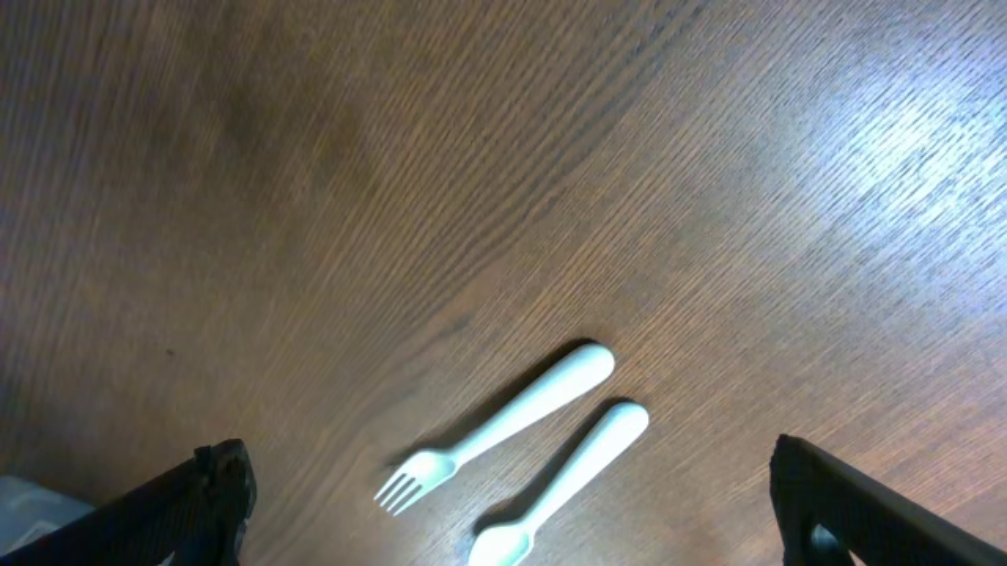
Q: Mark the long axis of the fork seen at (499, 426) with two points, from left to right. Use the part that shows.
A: (378, 505) and (611, 353)
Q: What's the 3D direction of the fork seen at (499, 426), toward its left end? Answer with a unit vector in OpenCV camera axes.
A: [-0.73, 0.58, 0.36]
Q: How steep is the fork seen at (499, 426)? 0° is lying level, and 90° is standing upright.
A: 1 degree
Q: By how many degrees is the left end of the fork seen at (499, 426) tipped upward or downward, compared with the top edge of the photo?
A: down by 33 degrees
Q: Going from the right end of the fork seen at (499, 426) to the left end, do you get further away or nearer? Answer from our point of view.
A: further away
